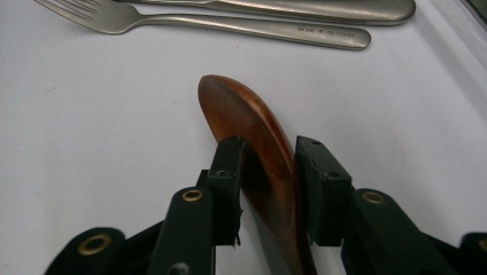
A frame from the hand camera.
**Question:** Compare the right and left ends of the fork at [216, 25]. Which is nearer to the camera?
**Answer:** The right end

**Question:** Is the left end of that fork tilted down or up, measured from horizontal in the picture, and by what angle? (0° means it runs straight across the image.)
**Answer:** Up by 4 degrees

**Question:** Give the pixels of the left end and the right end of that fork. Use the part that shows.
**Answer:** [38, 12] and [371, 37]

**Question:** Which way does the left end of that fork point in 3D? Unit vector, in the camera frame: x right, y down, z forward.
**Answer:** (-0.98, -0.13, 0.13)

